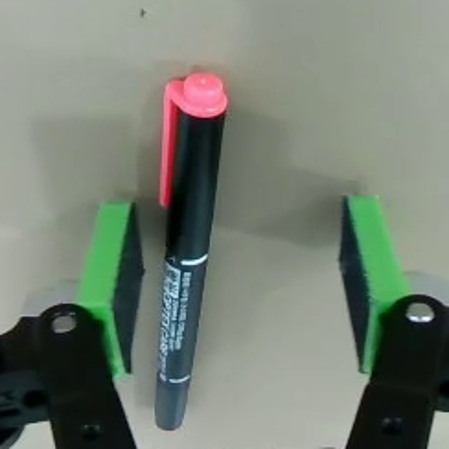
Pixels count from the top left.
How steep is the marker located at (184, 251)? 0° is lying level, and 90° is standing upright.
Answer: 1°
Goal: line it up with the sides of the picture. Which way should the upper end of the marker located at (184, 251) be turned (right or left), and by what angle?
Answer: turn it 4° left
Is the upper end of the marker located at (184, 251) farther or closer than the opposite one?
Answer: closer
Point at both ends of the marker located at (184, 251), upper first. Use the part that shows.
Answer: (198, 73) and (171, 429)
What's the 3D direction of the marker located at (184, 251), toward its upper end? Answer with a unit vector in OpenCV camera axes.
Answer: [0.09, -0.75, -0.66]
